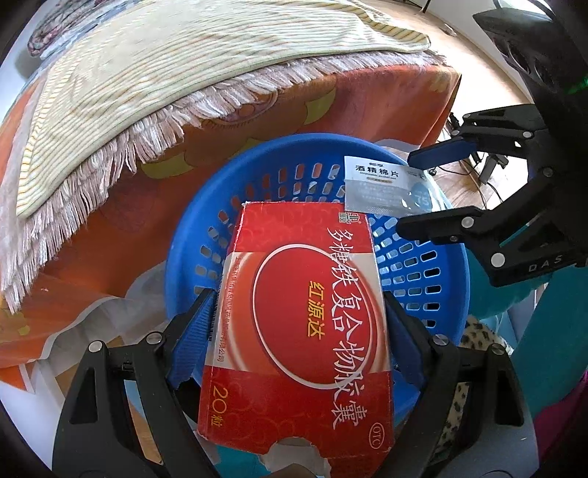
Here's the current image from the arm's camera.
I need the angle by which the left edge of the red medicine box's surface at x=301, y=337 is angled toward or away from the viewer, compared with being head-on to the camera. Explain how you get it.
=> Normal (right, down, forward): [-0.03, -0.62, -0.78]
Result: 0°.
